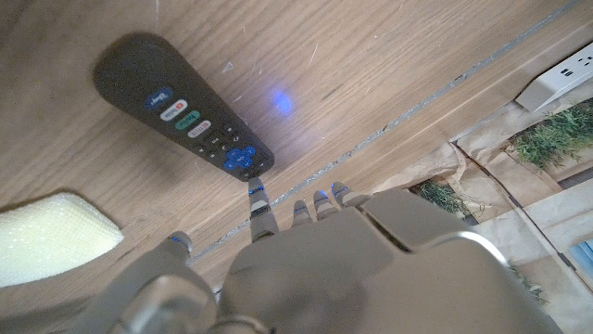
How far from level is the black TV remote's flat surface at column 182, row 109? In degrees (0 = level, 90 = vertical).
6°

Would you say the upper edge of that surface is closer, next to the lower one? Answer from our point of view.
yes

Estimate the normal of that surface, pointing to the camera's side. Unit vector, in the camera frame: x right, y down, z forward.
[0.44, 0.72, -0.54]

